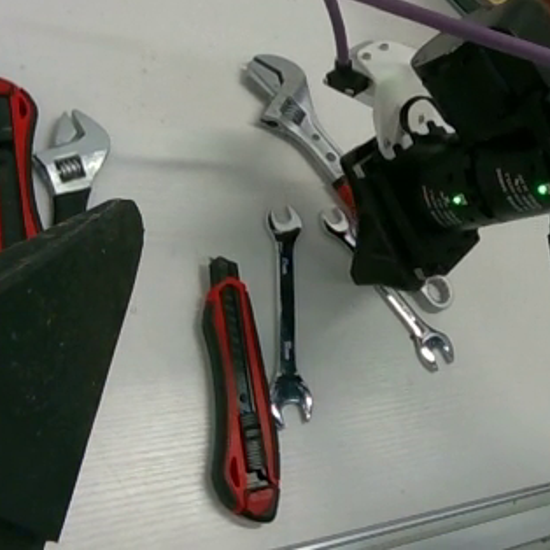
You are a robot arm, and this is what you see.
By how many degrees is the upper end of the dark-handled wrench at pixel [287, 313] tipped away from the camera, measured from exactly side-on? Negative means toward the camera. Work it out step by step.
Ends: upper [285, 207]; lower [289, 427]
Axis, lower to upper (right, down, forward): (-0.02, -0.93, 0.36)
Result: 18
